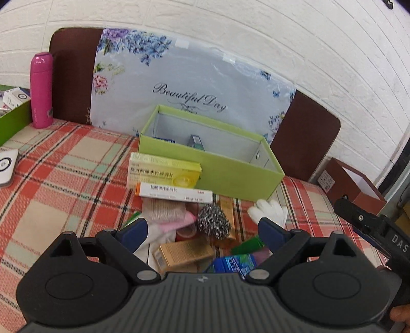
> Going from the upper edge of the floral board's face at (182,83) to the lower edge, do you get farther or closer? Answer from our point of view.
farther
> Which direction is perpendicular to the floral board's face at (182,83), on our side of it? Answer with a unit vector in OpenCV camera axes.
(0.06, 0.57, -0.82)
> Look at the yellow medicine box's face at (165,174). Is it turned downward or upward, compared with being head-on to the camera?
downward
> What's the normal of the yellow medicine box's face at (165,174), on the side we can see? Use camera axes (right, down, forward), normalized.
(0.18, 0.59, -0.79)
